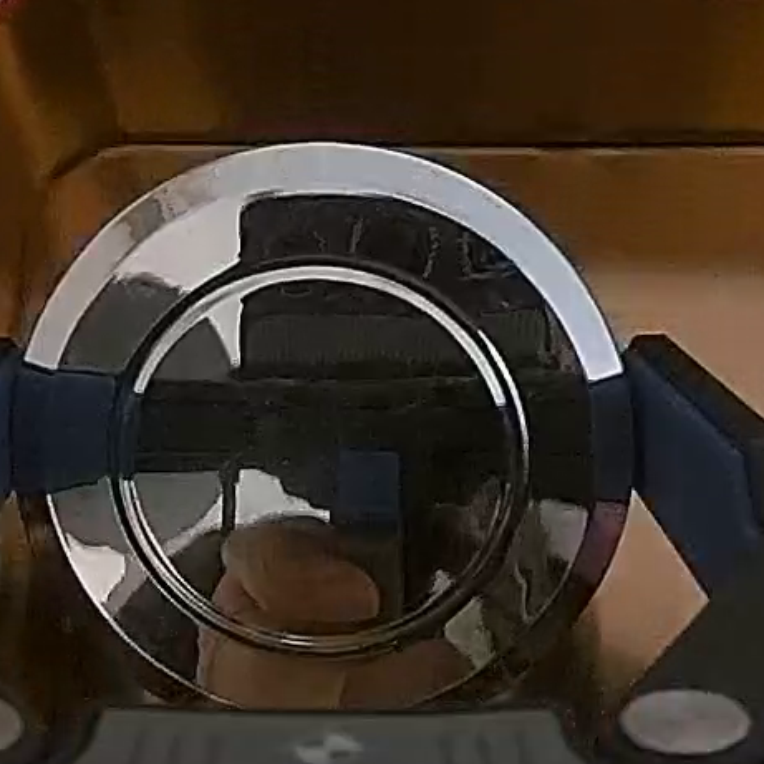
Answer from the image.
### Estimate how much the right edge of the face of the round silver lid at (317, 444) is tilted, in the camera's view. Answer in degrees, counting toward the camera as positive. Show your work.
Normal (right, down, forward): [0.06, -0.14, -0.99]
Result: -1

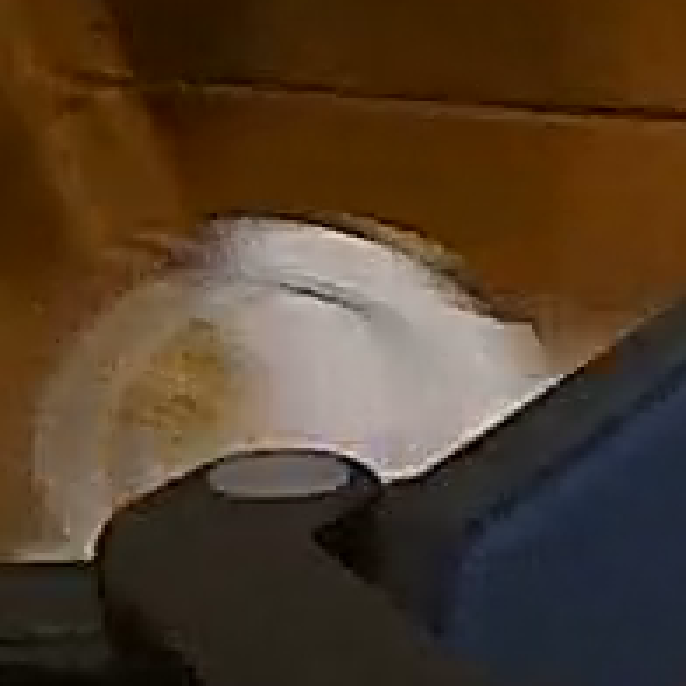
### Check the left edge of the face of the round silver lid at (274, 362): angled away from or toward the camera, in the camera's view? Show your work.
Normal (right, down, forward): [-0.24, -0.58, -0.78]
Result: away from the camera

